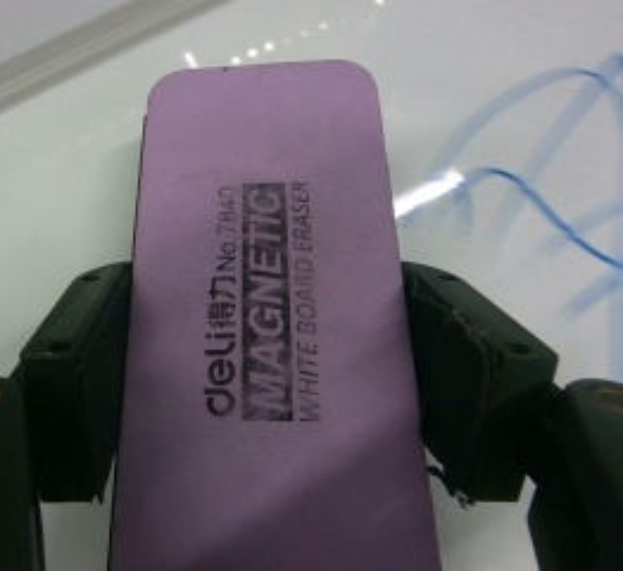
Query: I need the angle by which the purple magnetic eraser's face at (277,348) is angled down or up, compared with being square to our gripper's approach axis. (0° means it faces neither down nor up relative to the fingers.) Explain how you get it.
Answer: Normal (right, down, forward): x=0.12, y=-0.36, z=-0.92
Fingers: x=-0.18, y=-0.30, z=0.94
Result: 39 degrees up
